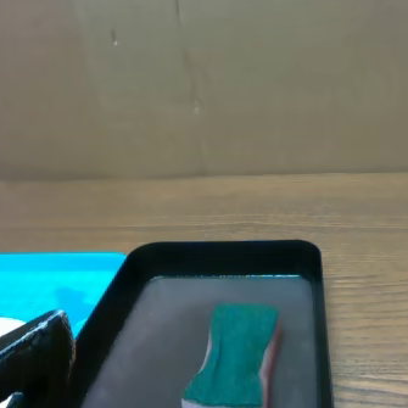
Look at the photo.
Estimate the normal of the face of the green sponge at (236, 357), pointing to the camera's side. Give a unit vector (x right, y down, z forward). (-0.14, -0.85, -0.51)
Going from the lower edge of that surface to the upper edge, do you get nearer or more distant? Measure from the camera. more distant
